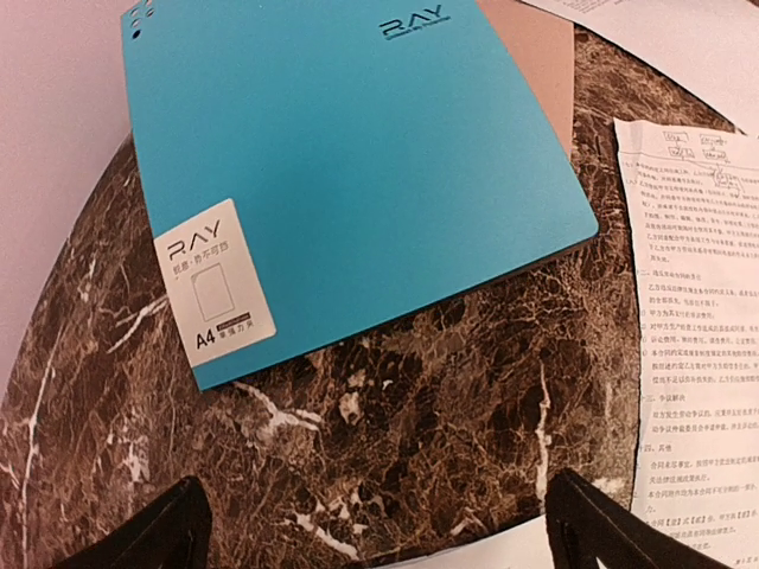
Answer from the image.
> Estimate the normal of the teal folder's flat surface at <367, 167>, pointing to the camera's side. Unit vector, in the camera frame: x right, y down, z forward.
x=-0.13, y=-0.07, z=-0.99
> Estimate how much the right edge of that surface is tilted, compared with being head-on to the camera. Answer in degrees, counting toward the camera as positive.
10
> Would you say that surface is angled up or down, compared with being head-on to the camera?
Up.
